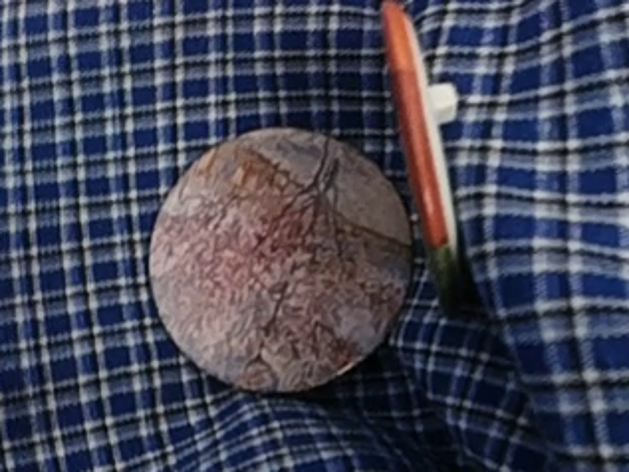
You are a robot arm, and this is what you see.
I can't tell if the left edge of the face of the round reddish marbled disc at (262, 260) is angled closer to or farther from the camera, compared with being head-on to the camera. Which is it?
Closer to the camera
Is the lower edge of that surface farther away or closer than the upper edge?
Closer
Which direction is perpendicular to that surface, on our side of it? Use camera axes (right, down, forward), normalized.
x=0.25, y=-0.26, z=-0.93
